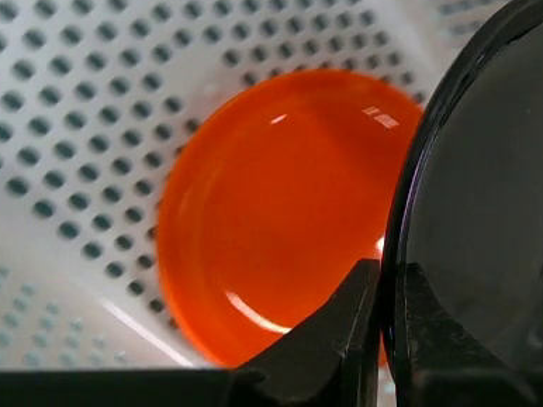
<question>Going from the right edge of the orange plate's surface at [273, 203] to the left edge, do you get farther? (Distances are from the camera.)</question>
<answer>no</answer>
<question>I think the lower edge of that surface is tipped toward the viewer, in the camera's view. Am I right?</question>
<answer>no</answer>
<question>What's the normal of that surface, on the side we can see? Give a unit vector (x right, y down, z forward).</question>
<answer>x=0.22, y=0.22, z=-0.95</answer>
